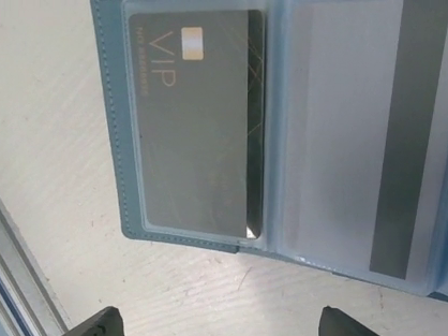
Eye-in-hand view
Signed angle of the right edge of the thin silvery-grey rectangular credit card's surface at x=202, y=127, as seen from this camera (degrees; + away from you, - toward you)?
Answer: -26
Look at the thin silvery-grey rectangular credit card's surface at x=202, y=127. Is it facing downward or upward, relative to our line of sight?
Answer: down
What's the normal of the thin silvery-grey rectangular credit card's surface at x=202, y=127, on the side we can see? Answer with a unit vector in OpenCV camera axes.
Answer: [-0.39, 0.27, -0.88]
